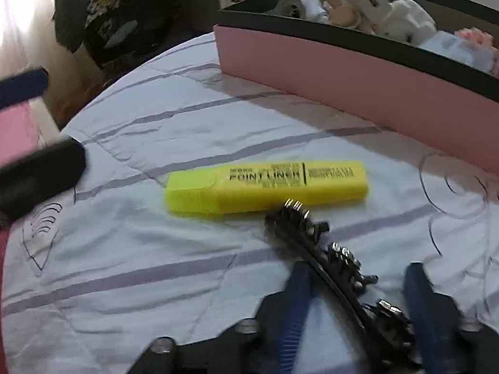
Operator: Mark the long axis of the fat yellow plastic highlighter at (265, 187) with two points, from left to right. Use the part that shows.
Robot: (163, 196) and (368, 179)
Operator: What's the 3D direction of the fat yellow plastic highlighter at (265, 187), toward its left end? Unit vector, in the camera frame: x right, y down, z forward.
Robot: (-0.99, 0.08, 0.12)
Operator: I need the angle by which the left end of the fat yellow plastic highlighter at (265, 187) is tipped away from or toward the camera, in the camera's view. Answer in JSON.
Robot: {"direction": "away", "degrees": 4}
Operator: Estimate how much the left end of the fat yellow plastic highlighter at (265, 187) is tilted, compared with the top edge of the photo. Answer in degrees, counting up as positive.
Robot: -5
